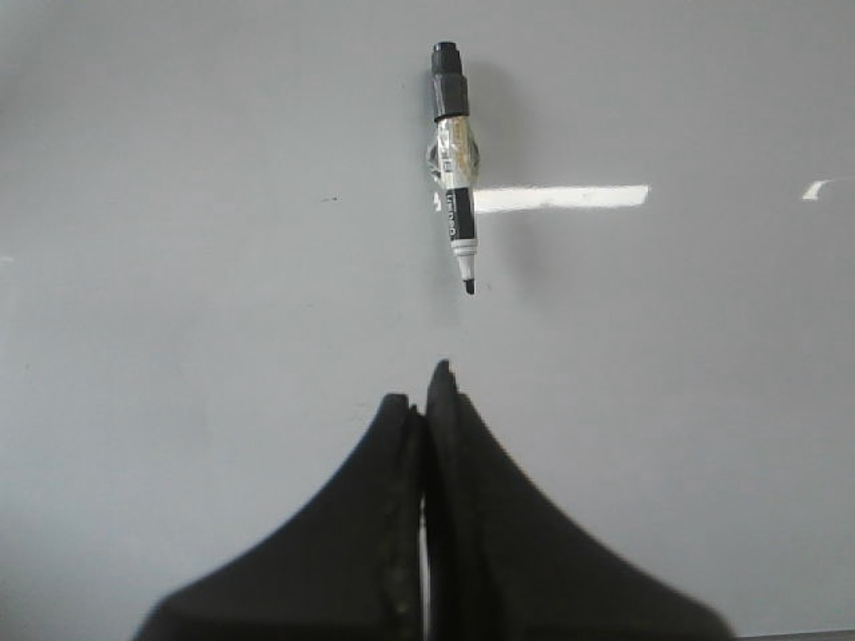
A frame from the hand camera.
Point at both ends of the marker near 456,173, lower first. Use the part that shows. 468,294 and 443,42
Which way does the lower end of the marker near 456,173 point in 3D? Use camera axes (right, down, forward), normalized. [0.10, 0.99, 0.04]
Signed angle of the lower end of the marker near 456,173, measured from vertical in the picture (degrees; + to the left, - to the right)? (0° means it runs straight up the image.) -6
